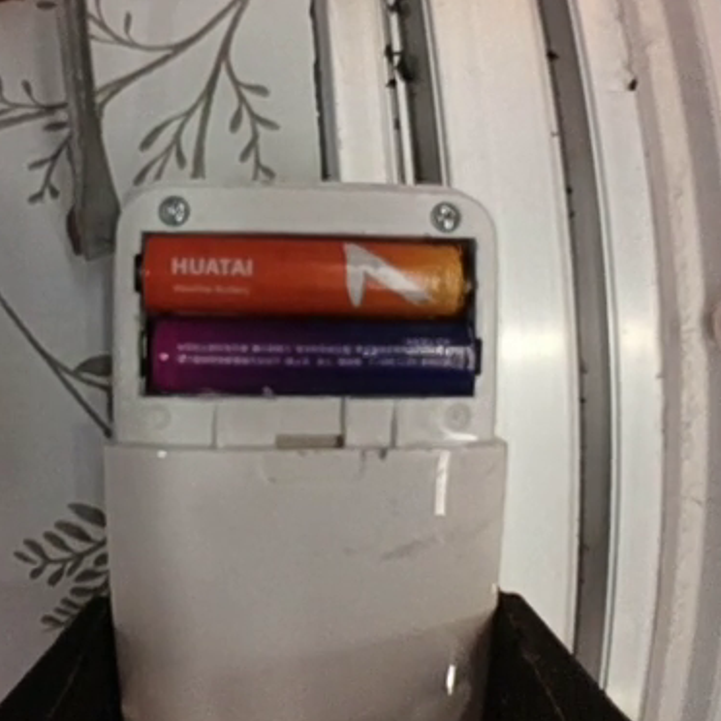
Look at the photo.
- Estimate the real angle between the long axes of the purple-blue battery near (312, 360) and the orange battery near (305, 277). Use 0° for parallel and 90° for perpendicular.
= 1°.
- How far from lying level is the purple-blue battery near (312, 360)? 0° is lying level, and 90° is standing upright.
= 2°.
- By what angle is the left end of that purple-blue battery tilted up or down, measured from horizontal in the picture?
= 0°.
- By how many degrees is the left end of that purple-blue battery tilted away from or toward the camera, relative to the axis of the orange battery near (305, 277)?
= 1° away from the camera.
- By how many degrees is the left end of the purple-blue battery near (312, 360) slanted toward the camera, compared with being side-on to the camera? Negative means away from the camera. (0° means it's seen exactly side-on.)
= 5
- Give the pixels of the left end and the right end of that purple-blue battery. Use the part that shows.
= (148, 358) and (477, 359)
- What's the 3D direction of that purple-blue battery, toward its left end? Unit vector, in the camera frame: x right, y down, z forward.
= x=-0.99, y=0.00, z=-0.16
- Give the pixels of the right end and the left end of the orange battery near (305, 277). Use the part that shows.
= (468, 282) and (142, 273)
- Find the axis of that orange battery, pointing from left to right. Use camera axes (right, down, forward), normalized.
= x=0.98, y=0.01, z=0.18
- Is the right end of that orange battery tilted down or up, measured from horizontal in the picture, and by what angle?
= 2° down.
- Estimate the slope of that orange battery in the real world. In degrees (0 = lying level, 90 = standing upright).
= 1°.
